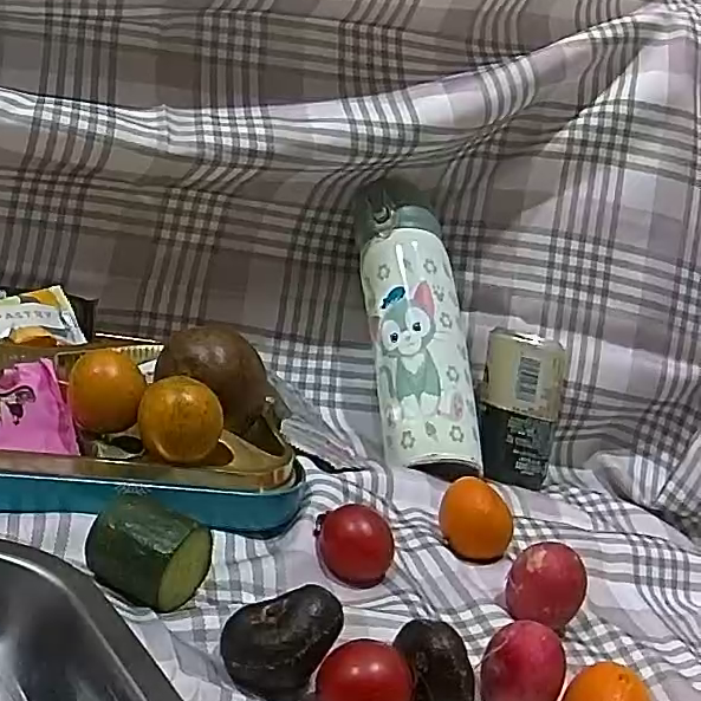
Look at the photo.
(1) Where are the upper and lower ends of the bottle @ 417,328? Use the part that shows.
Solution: 386,180 and 435,478
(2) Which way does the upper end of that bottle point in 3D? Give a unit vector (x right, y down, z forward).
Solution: [-0.09, -0.91, 0.41]
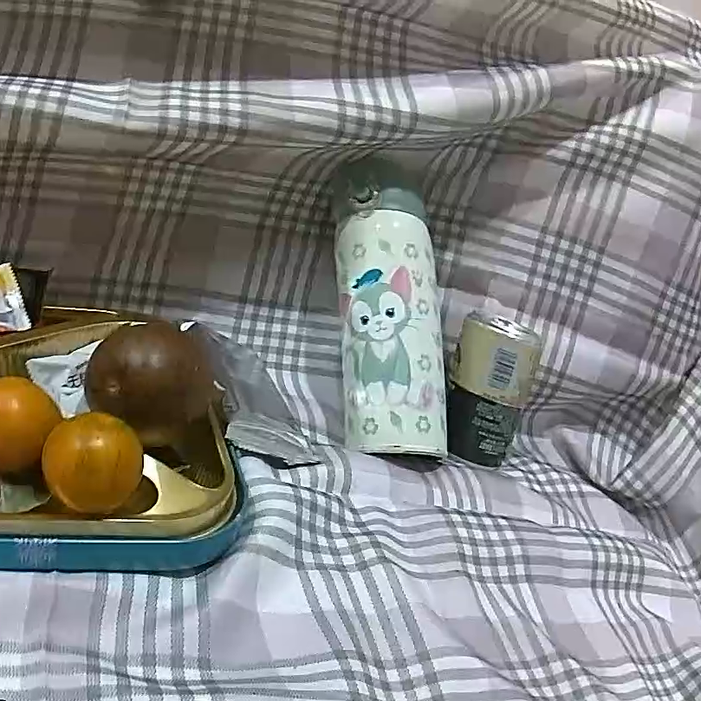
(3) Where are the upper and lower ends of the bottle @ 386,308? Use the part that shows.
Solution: 365,161 and 395,458
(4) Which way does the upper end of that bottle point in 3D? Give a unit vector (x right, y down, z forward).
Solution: [-0.04, -0.97, 0.25]
